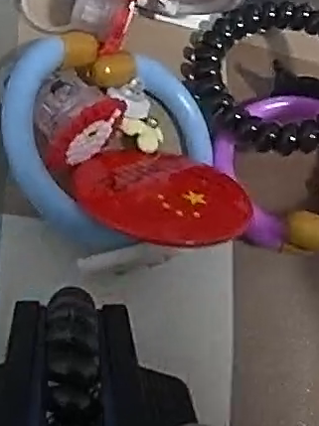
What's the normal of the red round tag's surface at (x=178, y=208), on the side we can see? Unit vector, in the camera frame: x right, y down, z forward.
[0.19, -0.74, -0.64]

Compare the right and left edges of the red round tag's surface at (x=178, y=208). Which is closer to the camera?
The left edge.

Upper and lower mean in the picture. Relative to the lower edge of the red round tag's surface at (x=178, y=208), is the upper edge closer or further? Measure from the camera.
Further.

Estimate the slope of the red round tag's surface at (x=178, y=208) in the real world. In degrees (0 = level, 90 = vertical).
39°.

